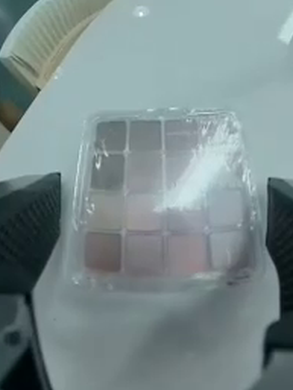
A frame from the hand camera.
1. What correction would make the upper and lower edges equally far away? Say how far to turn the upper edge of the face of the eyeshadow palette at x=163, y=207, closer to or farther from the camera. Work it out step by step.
Normal (right, down, forward): [-0.09, -0.09, -0.99]
Result: turn it closer to the camera by 2°
